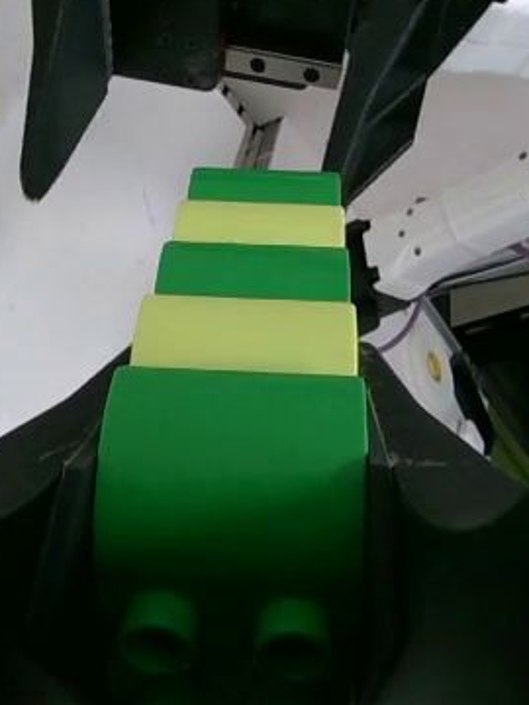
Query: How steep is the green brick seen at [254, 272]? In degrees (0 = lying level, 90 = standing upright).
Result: 57 deg
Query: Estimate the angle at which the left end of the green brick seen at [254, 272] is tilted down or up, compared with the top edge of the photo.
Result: 3 deg up
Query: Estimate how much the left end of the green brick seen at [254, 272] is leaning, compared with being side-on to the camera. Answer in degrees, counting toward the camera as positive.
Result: -6
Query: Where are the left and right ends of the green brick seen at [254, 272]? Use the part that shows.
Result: [156, 267] and [351, 276]
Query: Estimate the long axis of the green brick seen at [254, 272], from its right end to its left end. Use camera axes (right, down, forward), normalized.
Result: (-0.99, -0.05, 0.08)
